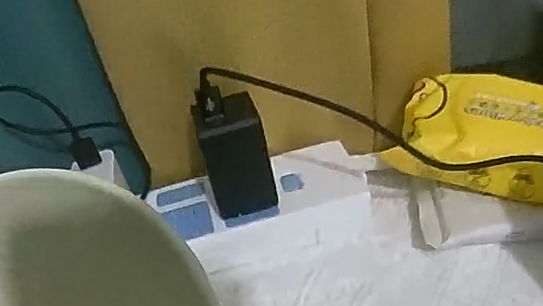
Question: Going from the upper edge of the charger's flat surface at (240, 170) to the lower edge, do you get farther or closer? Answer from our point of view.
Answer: farther

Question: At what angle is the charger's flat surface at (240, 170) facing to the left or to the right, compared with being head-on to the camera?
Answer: 5° right

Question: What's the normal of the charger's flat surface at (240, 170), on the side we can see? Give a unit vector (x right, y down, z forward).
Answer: (0.12, 0.54, -0.84)

